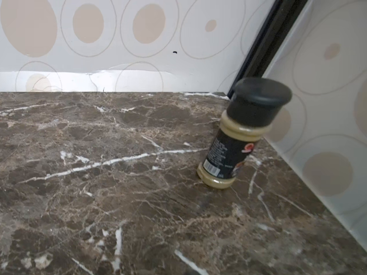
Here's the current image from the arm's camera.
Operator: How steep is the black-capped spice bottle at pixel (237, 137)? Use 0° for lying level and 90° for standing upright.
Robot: 87 degrees
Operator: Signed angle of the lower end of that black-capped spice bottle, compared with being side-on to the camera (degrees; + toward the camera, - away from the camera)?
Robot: -32
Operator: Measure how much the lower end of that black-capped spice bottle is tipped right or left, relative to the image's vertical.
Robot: 29 degrees left
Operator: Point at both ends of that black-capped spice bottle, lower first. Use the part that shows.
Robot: (210, 186) and (269, 79)
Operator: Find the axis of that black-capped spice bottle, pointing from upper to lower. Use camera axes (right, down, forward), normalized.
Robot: x=-0.24, y=0.80, z=0.55
